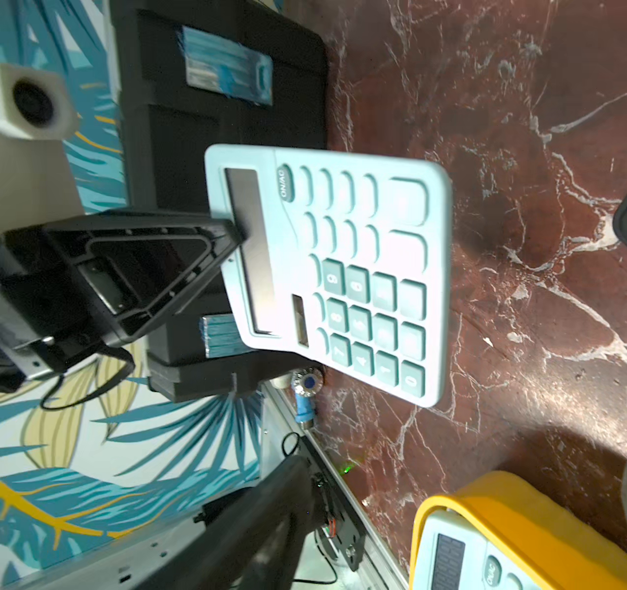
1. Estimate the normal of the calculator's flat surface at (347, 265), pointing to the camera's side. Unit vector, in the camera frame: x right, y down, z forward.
[-0.73, 0.31, -0.60]
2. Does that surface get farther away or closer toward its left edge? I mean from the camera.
Farther away
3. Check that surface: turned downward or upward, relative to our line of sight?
Down
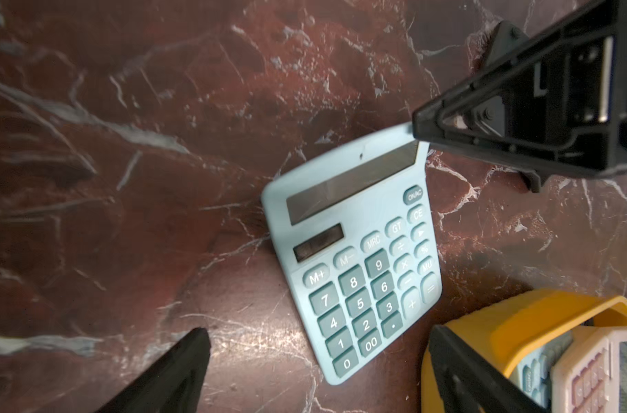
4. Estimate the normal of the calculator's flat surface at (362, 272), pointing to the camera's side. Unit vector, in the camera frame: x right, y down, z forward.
[0.41, 0.14, -0.90]
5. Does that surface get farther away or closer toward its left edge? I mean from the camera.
Closer
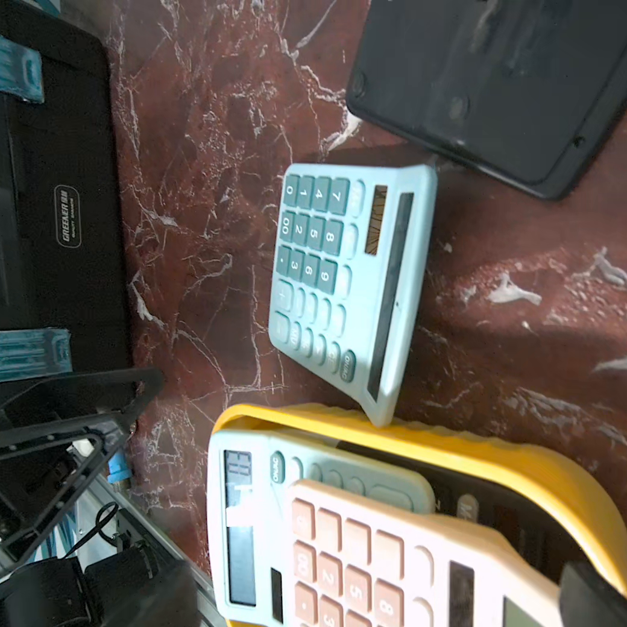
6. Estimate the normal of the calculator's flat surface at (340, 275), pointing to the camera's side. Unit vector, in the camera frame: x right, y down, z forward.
[-0.81, 0.00, -0.58]
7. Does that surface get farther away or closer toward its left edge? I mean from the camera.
Farther away
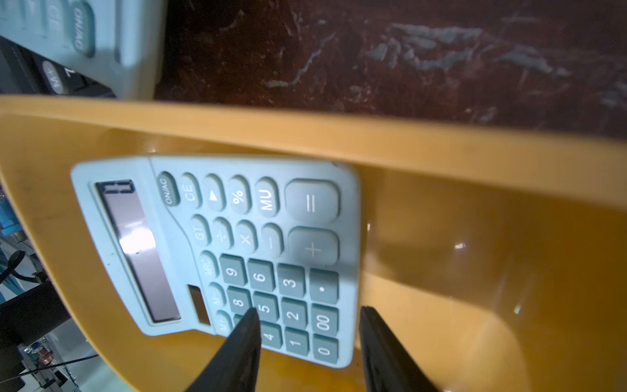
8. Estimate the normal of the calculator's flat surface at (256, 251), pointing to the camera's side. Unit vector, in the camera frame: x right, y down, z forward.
[-0.24, 0.39, -0.89]
